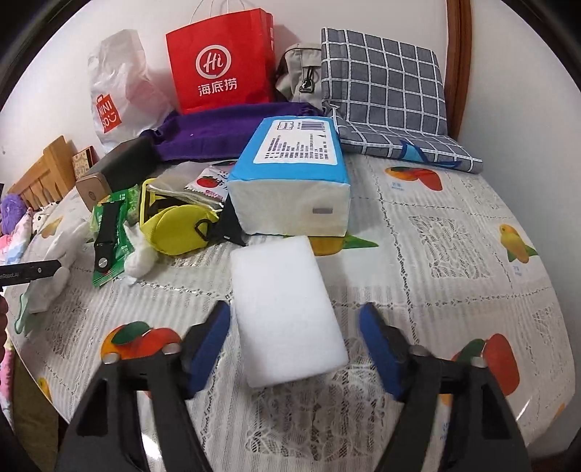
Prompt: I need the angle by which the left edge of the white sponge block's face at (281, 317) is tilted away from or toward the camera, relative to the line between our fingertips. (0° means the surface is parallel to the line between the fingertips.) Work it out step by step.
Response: Normal (right, down, forward): (-0.06, -0.62, -0.79)
Line between the fingertips: (1.00, 0.00, -0.02)
Result: away by 3 degrees

